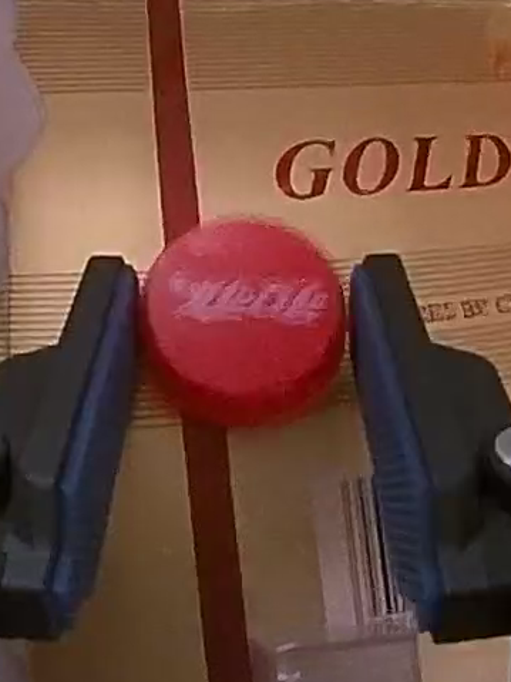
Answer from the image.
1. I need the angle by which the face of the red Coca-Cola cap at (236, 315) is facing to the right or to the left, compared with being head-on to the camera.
right by 1°
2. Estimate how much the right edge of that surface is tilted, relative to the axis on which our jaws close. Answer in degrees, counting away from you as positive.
1
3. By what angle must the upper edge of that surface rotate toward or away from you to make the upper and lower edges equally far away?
turn it toward me by 15°
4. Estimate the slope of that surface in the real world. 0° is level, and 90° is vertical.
7°
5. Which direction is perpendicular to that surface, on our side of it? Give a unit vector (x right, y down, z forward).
[0.04, -0.23, -0.97]
